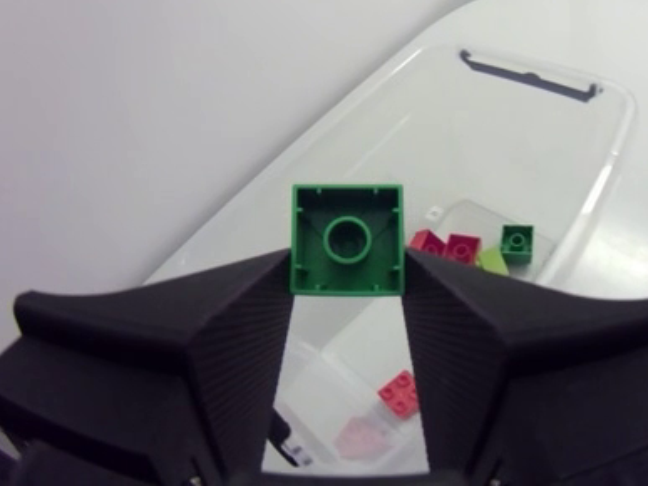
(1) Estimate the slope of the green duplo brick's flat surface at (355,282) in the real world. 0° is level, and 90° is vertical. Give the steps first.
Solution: Normal (right, down, forward): [-0.06, -0.16, -0.98]
Up: [-0.36, -0.54, -0.76]
Result: 31 degrees
